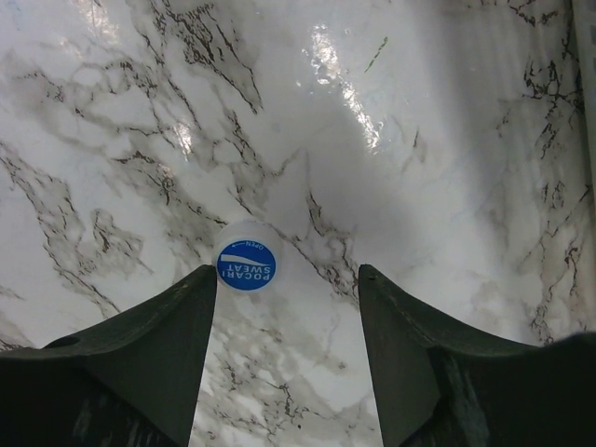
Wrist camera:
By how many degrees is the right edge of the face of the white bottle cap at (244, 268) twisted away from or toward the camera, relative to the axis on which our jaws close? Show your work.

Normal (right, down, forward): (0.11, 0.46, -0.88)
Line between the fingertips: (1.00, -0.01, -0.01)
Result: Away from the camera by 6°

